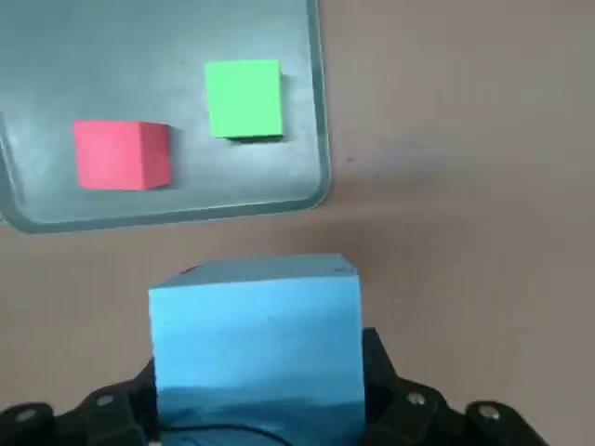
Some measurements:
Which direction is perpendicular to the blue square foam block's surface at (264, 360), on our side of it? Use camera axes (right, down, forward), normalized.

x=0.00, y=-0.02, z=-1.00

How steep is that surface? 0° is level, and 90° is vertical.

13°

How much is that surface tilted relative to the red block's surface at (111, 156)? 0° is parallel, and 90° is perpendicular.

13°

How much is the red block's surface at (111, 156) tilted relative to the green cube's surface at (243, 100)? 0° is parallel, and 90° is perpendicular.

2°

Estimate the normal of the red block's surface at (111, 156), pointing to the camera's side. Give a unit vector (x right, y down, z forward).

x=-0.05, y=0.19, z=-0.98

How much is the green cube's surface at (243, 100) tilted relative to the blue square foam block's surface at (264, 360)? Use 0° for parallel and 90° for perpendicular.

13°

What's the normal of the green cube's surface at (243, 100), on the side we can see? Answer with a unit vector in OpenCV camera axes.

x=-0.03, y=0.20, z=-0.98

